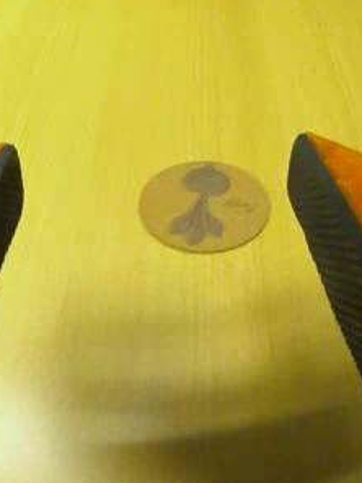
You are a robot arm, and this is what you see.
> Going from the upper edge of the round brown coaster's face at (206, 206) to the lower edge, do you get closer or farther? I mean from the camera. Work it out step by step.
Normal (right, down, forward): [0.01, -0.44, -0.90]
Result: Closer
